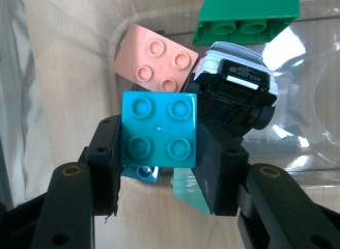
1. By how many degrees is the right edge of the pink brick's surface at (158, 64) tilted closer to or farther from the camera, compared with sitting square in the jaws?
Closer to the camera by 12 degrees
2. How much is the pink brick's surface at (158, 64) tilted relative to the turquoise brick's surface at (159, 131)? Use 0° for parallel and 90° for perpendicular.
13 degrees
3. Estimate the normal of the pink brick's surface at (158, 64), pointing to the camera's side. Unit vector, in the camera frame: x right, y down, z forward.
[-0.05, 0.18, -0.98]
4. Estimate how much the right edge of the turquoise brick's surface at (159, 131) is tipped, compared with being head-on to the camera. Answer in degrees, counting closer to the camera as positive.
-1
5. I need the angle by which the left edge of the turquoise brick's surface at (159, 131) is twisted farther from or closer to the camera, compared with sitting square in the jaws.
Farther from the camera by 6 degrees
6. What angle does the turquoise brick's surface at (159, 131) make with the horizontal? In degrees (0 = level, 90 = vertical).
12 degrees
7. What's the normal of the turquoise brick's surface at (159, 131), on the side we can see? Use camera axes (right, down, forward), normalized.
[0.07, -0.02, -1.00]
